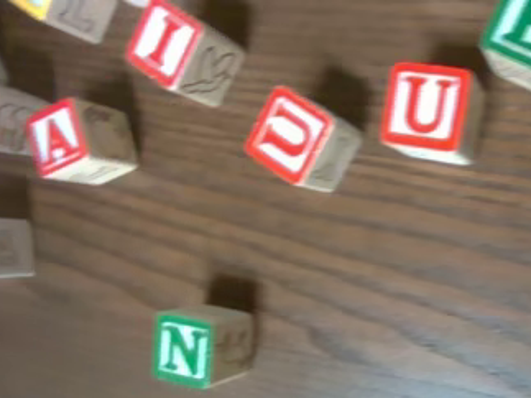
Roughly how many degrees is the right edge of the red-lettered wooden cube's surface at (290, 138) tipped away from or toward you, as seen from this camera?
Toward me by 31°.
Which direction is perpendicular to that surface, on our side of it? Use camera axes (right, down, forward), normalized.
x=-0.55, y=-0.09, z=-0.83
